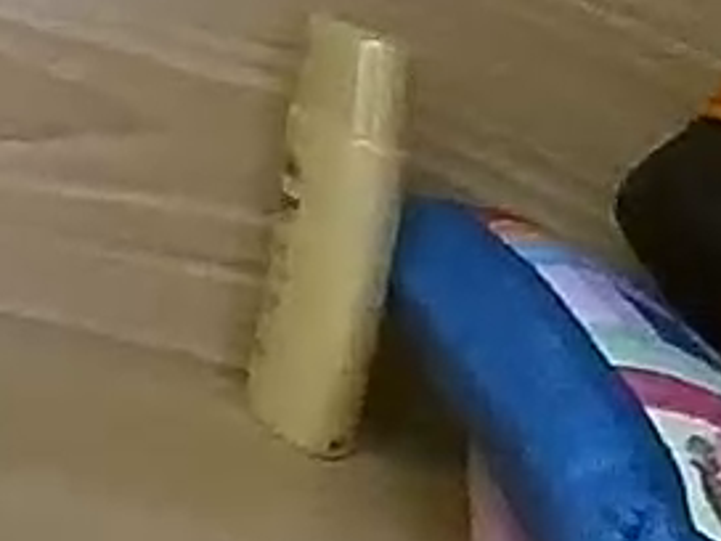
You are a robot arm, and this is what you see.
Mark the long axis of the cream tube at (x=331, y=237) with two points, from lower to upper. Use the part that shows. (x=295, y=451) and (x=355, y=24)
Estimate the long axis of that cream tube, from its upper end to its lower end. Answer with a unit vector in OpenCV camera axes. [-0.24, 0.95, 0.22]
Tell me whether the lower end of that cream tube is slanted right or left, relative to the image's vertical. left
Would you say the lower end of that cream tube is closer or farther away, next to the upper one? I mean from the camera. farther away
